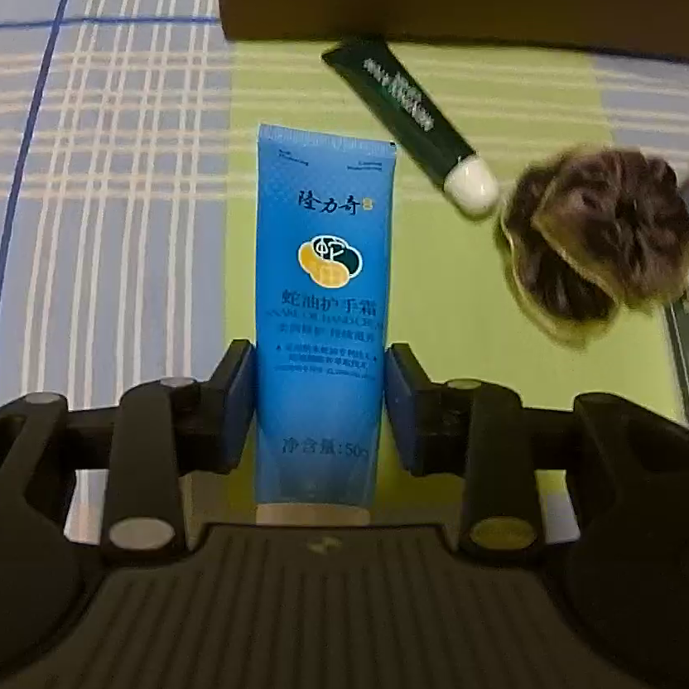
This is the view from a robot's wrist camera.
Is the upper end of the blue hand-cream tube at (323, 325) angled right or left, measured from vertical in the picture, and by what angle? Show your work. Ends: upper (330, 127); lower (315, 522)
Result: 2° right
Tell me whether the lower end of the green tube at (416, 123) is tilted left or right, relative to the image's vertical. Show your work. Ends: lower (487, 212); upper (343, 35)
Result: right
